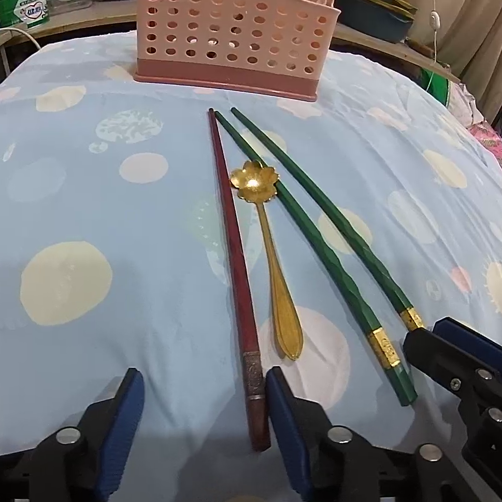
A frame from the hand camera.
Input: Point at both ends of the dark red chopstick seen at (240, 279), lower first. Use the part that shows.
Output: (261, 451) and (210, 108)
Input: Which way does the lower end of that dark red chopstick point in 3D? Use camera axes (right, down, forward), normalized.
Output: x=0.15, y=0.79, z=-0.59
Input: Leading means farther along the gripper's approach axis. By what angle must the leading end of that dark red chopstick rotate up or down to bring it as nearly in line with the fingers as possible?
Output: turn it down by 44 degrees
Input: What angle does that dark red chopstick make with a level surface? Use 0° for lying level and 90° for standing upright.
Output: 1 degree
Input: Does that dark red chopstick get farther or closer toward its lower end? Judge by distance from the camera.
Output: closer
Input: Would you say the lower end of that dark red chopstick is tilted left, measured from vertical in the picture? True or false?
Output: false
